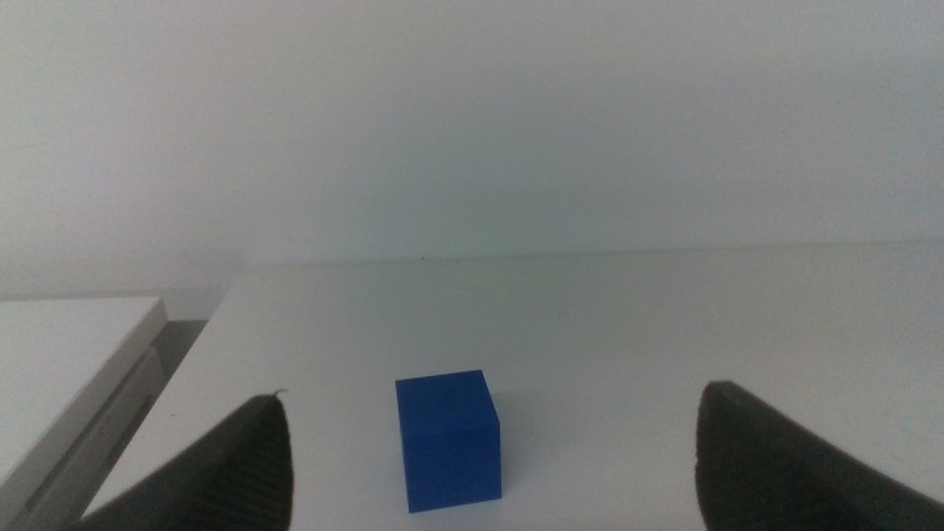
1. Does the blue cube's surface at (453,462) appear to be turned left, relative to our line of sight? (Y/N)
N
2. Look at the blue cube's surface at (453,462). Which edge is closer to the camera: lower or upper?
The upper edge
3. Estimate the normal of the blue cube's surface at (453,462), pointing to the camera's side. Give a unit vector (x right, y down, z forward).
x=0.21, y=0.48, z=-0.85
